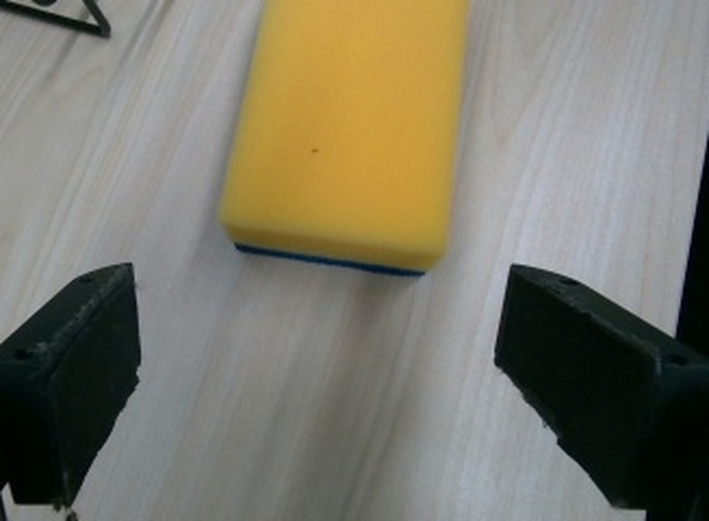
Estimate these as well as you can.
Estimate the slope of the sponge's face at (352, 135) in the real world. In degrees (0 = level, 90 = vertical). 1 deg
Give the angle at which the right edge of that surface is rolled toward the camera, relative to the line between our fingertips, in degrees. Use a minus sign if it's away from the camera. 5
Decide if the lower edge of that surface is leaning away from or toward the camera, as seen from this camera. toward
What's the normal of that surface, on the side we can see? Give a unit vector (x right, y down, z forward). x=0.06, y=-0.23, z=-0.97
